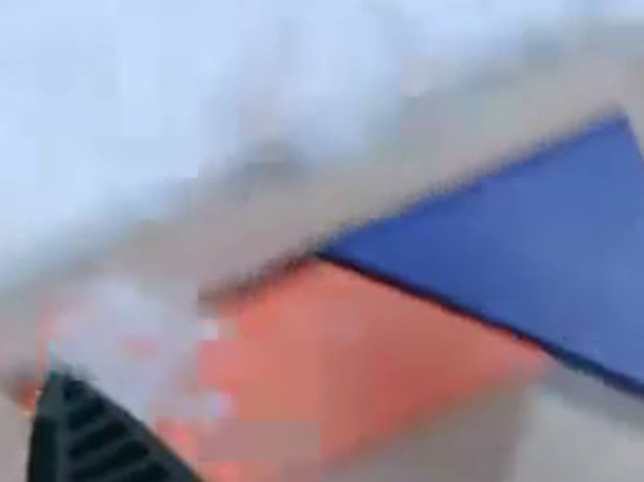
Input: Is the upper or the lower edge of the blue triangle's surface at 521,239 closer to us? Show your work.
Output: Normal (right, down, forward): [0.37, 0.13, -0.92]
Result: the upper edge
